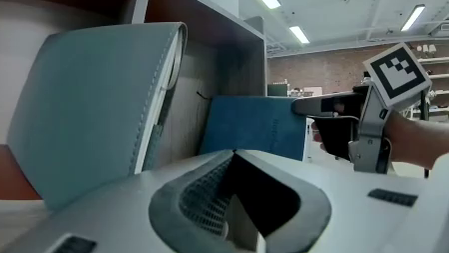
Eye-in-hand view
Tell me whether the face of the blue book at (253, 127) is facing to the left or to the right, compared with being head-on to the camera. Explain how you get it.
Normal (right, down, forward): x=-0.59, y=-0.14, z=-0.79
Result: left
